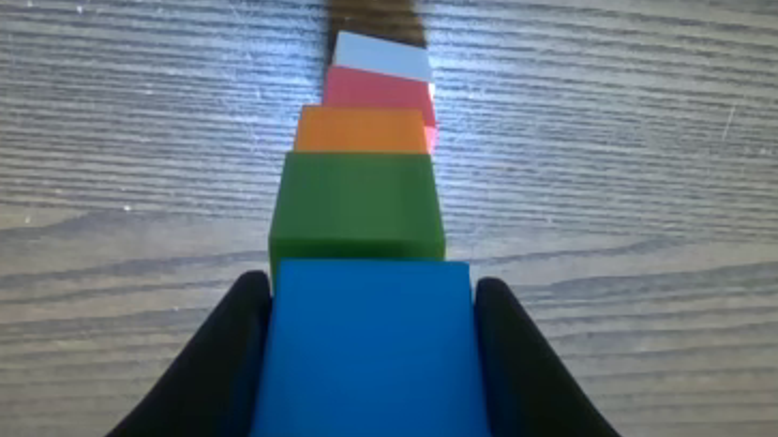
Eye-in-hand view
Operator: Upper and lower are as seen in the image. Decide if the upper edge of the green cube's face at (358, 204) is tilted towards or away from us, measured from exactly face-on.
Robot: Away from us
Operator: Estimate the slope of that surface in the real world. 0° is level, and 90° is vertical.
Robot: 80 deg
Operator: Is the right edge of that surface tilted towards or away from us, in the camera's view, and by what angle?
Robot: 1 deg away from us
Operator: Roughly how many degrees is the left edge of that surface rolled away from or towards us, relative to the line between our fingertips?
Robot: 0 deg
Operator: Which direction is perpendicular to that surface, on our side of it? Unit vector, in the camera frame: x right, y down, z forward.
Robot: (0.04, -0.74, -0.68)
